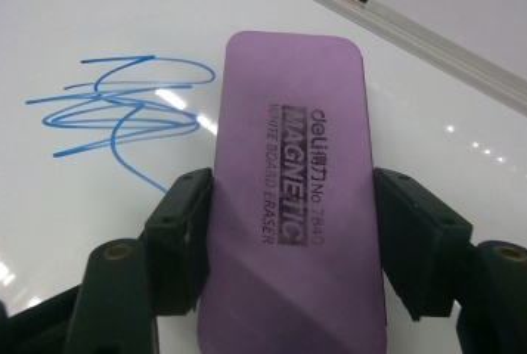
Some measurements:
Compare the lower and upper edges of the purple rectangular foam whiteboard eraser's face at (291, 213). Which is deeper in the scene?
The upper edge
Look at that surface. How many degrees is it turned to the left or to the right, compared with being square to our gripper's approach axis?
1° to the left
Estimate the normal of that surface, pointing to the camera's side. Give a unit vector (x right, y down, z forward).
[0.01, -0.29, -0.96]
